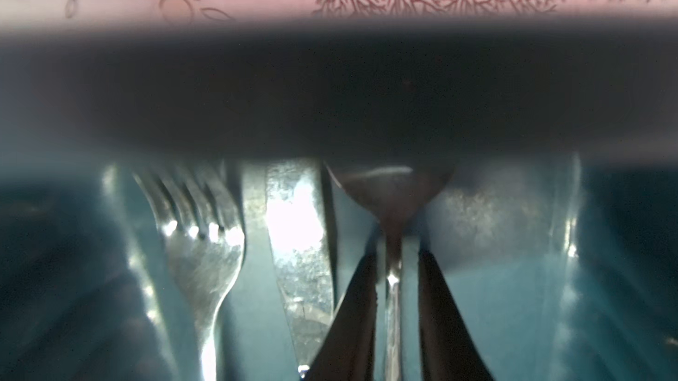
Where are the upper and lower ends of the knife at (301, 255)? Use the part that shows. (289, 160) and (315, 371)
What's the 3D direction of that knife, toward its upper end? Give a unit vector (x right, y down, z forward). [-0.10, -0.86, -0.50]
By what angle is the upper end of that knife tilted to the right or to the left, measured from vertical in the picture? Left by 7°.
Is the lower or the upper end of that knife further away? Lower.
